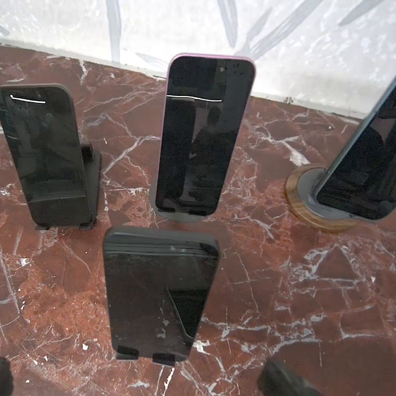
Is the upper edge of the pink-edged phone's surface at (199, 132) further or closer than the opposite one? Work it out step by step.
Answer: Normal (right, down, forward): [0.07, 0.54, -0.84]
Result: Closer
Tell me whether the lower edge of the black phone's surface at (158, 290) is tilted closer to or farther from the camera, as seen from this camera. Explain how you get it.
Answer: Normal (right, down, forward): [0.09, 0.57, -0.82]
Result: Farther
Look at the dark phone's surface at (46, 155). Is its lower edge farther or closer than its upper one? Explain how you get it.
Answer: Normal (right, down, forward): [0.18, 0.55, -0.82]
Result: Farther
